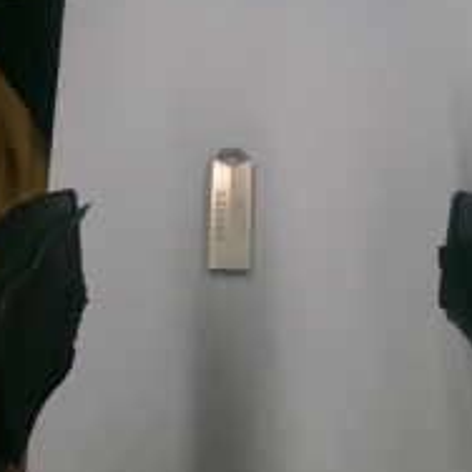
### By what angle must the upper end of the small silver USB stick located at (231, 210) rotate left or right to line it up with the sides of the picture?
Turn it 1 deg left

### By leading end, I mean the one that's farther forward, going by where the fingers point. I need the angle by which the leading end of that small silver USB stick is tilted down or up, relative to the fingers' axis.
58 deg up

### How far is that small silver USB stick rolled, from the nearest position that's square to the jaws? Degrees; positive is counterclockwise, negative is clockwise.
-1

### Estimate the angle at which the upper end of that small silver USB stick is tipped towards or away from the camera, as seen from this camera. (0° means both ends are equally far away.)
13 deg away from the camera

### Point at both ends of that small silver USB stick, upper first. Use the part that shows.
(232, 149) and (231, 272)

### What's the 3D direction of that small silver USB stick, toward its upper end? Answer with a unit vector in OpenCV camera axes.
x=0.01, y=-0.98, z=0.18

